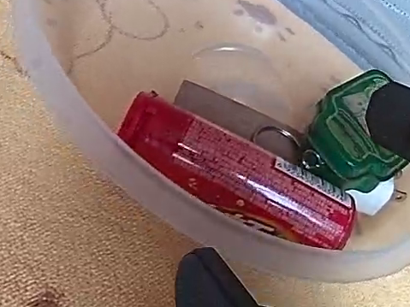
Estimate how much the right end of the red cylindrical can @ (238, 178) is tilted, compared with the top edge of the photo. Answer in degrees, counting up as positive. -29
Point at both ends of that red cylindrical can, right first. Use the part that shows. (347, 240) and (125, 117)
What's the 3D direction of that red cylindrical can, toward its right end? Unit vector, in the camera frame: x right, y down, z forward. x=0.88, y=0.47, z=0.04
